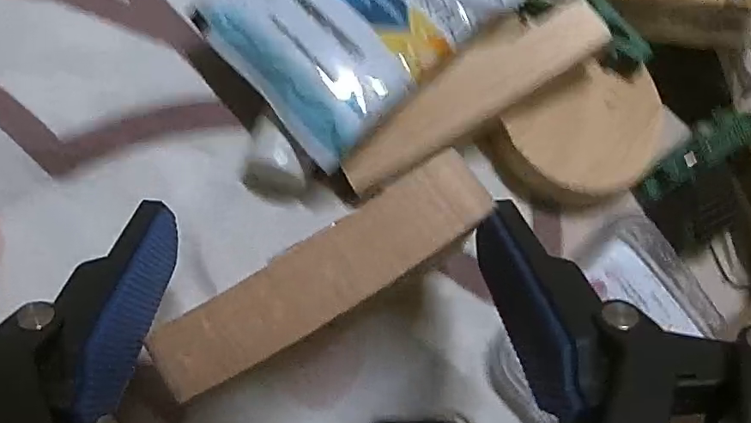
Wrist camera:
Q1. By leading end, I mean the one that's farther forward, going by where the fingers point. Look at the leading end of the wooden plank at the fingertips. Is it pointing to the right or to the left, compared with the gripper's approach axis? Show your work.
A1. Ends: right 476,176; left 159,374
Axis, left to right (right, down, forward): [0.82, -0.55, 0.13]
Fingers: [-0.10, -0.50, 0.86]
Result: to the right

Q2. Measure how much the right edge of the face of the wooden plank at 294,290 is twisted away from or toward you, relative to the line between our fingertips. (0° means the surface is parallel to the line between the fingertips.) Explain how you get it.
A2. Normal (right, down, forward): [-0.02, -0.26, -0.97]
Line between the fingertips: [0.99, -0.01, 0.11]
Result: 7 degrees toward me

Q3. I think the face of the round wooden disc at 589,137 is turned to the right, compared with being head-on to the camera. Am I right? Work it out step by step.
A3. Normal (right, down, forward): [0.09, -0.24, -0.97]
Result: yep

